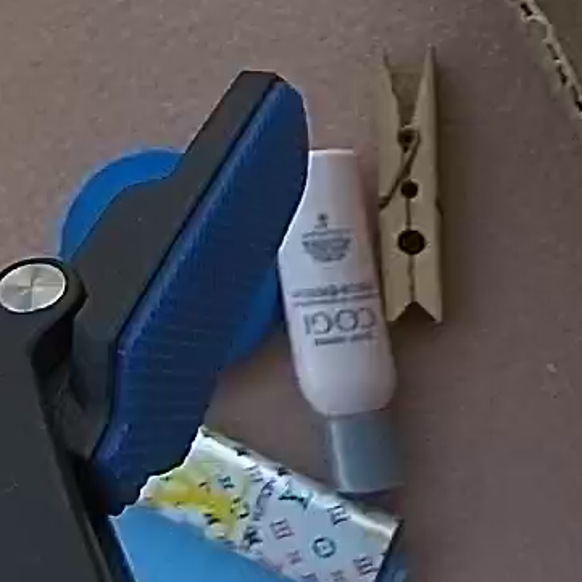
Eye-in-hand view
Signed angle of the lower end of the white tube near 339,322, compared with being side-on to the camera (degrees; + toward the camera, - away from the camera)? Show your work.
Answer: Ends: lower 362,493; upper 323,149
Axis, upper to lower (right, down, forward): [0.07, 0.99, 0.08]
Result: -7
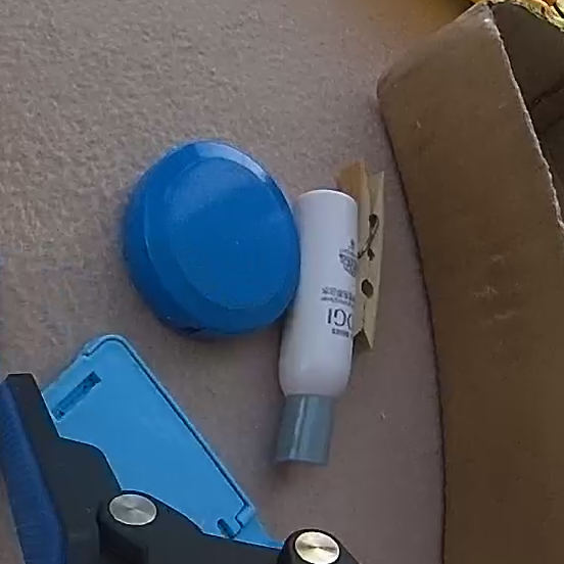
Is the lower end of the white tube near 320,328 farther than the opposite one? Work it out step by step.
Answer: Ends: lower 294,464; upper 333,190
Axis, upper to lower (right, down, forward): [-0.12, 0.96, -0.27]
Result: no
